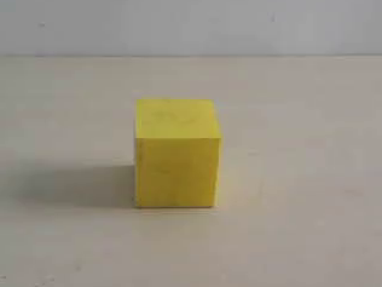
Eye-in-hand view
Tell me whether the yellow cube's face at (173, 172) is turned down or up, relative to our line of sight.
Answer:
down
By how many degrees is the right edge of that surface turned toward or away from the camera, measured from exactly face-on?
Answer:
away by 3 degrees
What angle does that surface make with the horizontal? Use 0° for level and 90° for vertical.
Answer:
82 degrees
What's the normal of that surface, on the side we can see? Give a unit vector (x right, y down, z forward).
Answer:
(0.06, 0.62, -0.78)
